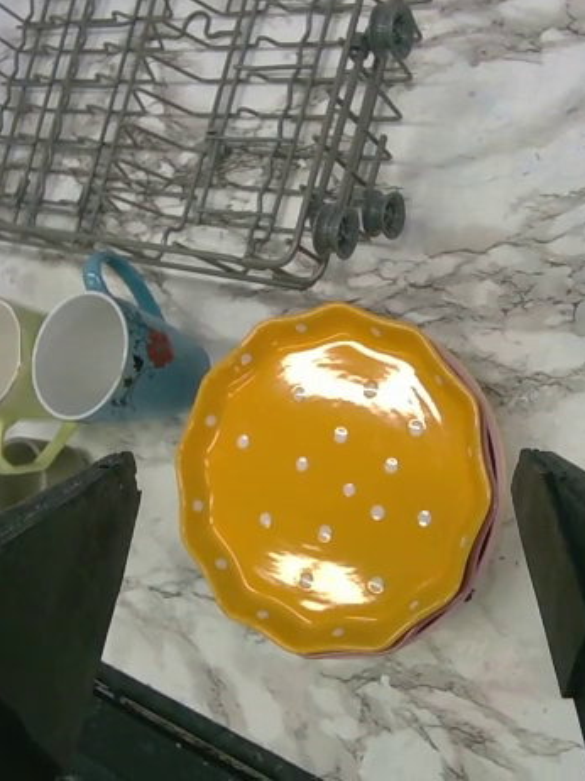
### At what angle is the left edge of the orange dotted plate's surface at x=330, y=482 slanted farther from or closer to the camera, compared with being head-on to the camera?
farther from the camera by 27 degrees

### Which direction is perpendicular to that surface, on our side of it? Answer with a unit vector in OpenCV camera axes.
[-0.50, -0.13, -0.86]

